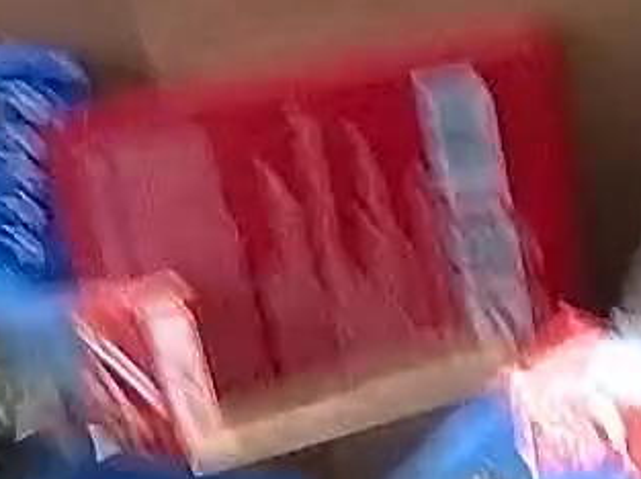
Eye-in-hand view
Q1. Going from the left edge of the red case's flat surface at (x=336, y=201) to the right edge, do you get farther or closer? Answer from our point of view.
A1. Closer

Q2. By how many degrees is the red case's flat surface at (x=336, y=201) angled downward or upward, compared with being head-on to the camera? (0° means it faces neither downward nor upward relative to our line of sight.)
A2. Downward by 12°

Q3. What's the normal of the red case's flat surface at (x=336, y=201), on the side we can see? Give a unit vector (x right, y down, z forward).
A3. (-0.35, 0.22, -0.91)

